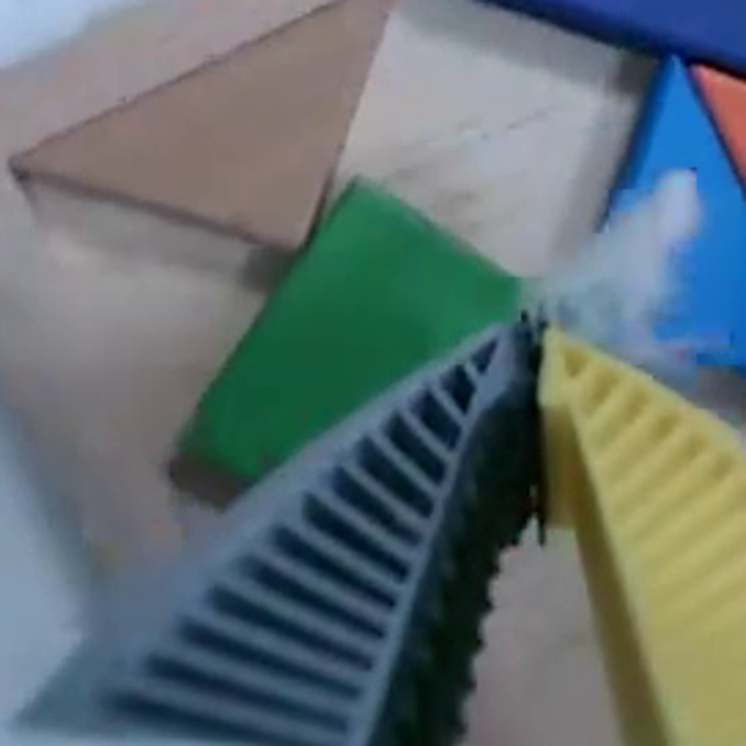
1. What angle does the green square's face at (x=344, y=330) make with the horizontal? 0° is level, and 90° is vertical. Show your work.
Normal (right, down, forward): (-0.07, 0.03, -1.00)
Up: (-0.05, 0.04, -1.00)
Result: 1 degree
